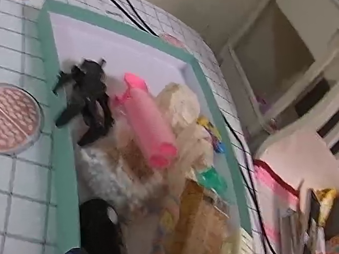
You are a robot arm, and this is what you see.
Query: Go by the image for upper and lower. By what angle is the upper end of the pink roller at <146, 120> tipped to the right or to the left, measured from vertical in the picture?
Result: Left by 24 deg
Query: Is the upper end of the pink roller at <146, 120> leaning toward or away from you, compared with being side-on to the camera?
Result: Away
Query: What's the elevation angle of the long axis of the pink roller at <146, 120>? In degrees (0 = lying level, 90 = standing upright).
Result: 18 deg
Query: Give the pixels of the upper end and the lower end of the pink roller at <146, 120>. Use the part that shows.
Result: <124, 74> and <165, 167>
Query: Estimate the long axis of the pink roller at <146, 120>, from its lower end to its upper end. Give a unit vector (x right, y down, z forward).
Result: x=-0.31, y=-0.58, z=0.75
